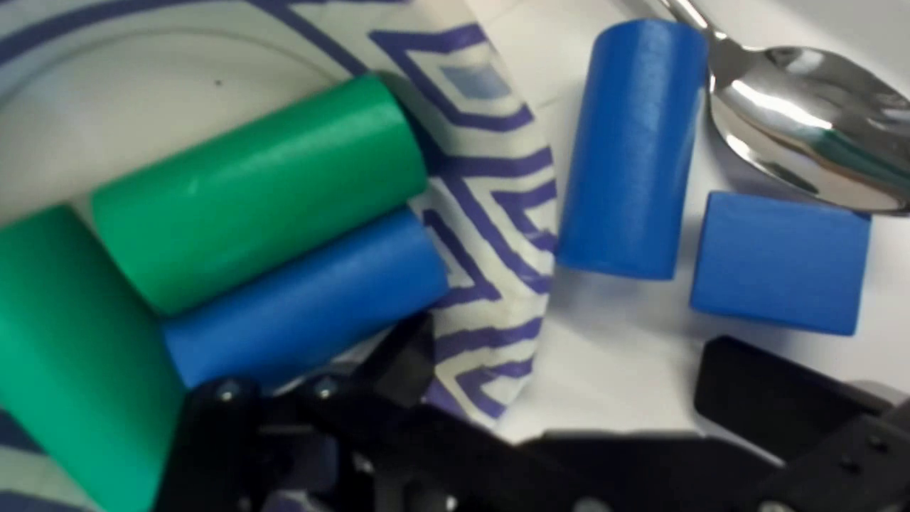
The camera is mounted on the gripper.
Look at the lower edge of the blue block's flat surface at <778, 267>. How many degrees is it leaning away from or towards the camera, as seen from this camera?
3 degrees towards.
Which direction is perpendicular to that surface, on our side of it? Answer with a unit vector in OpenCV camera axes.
[-0.18, -0.06, -0.98]
